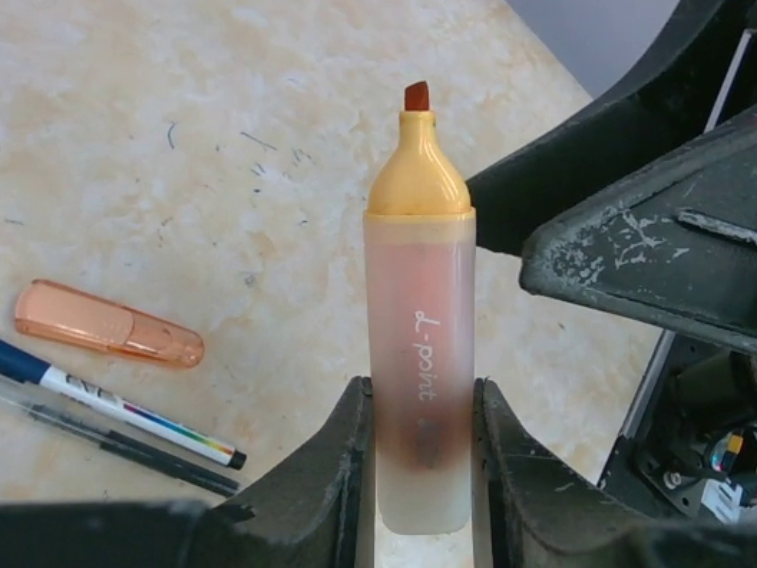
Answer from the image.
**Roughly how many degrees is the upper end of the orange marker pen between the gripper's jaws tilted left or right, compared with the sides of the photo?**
left by 1°

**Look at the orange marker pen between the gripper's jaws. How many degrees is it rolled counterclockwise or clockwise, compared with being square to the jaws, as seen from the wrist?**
counterclockwise by 1°

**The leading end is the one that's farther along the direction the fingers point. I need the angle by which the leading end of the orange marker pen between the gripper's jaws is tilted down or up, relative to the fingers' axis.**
up by 55°

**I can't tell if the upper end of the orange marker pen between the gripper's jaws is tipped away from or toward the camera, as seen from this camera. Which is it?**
toward the camera

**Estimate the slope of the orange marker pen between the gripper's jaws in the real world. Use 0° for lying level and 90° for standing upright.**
34°

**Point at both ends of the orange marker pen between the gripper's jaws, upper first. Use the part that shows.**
415,82 and 422,533

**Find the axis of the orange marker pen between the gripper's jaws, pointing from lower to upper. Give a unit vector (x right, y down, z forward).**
[-0.03, -0.98, -0.20]

